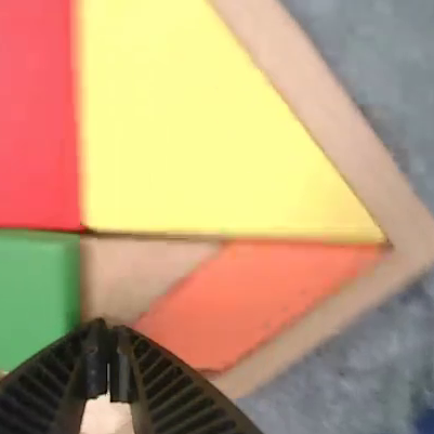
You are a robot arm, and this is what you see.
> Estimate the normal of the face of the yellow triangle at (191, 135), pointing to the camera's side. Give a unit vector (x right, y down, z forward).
x=0.17, y=0.28, z=-0.94
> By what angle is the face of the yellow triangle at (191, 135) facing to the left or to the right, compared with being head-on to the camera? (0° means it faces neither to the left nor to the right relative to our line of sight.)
7 degrees right.
